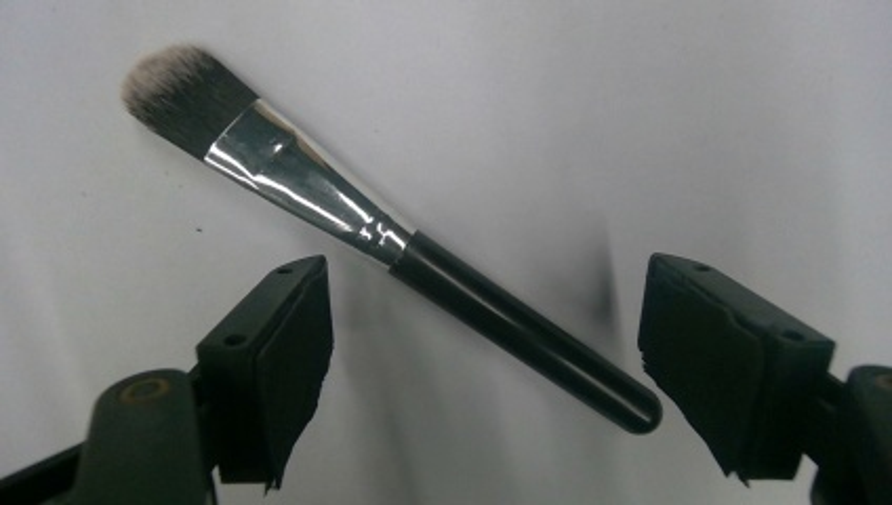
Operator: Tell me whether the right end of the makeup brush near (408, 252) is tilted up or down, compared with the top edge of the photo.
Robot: Down
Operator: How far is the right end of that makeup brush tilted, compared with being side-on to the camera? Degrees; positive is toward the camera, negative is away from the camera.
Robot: -1
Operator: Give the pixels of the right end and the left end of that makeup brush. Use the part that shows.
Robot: (657, 424) and (136, 65)
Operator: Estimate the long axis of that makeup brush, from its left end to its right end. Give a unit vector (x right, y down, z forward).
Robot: (0.82, 0.57, 0.08)
